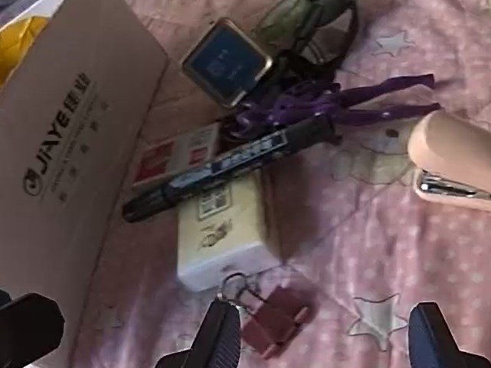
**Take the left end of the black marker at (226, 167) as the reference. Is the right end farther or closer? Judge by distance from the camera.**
closer

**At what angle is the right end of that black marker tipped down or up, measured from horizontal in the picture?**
24 degrees up

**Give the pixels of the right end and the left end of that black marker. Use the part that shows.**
(331, 121) and (122, 216)

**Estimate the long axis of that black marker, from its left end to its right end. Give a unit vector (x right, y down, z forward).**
[0.84, -0.35, -0.42]

